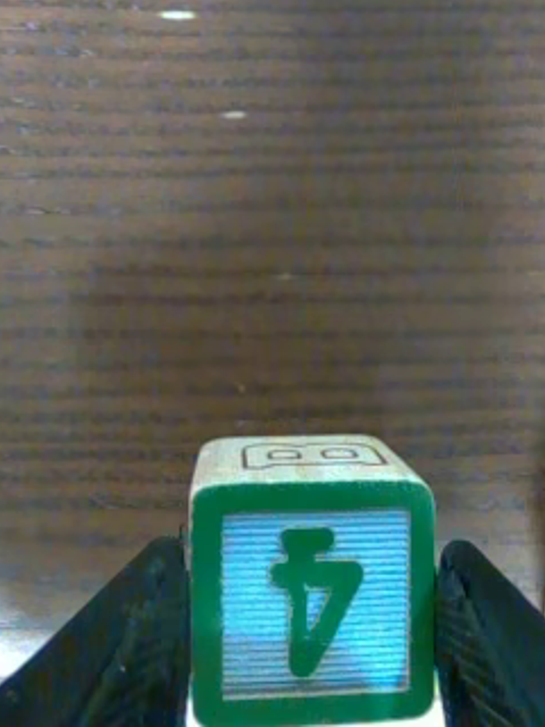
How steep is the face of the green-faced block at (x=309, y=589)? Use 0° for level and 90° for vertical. 2°.
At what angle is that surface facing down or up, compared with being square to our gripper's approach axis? Up by 27°.
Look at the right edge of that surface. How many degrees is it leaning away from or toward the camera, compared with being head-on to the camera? Away by 4°.
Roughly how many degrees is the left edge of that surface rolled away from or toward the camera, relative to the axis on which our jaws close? Toward by 4°.
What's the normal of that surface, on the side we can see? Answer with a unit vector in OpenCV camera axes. x=0.02, y=0.05, z=-1.00
